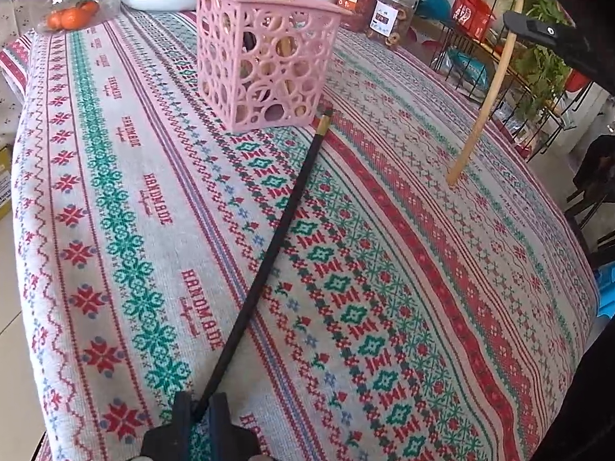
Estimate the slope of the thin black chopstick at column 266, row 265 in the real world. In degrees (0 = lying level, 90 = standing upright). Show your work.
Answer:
Ends: upper column 329, row 108; lower column 195, row 422
Axis, lower to upper (right, down, forward): x=0.26, y=-0.70, z=0.67
Up: x=0.29, y=-0.60, z=-0.75
Result: 1 degree
